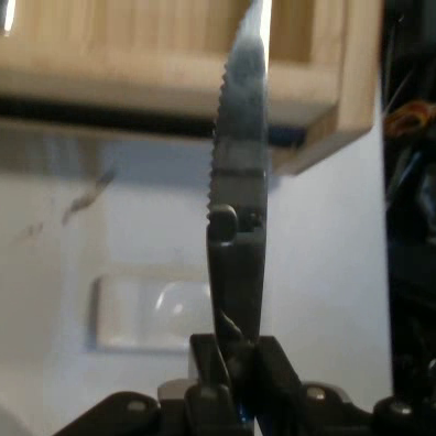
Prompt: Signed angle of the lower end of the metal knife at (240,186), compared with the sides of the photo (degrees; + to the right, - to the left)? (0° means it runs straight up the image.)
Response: -2

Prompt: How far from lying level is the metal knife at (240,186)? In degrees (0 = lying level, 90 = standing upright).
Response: 15 degrees

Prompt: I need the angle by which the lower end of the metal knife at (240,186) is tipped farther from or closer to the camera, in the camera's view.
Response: Farther by 3 degrees

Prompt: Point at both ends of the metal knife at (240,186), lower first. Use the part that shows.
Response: (236,358) and (246,0)

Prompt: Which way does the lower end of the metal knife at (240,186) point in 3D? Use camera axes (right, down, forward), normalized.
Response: (-0.01, 0.99, 0.10)

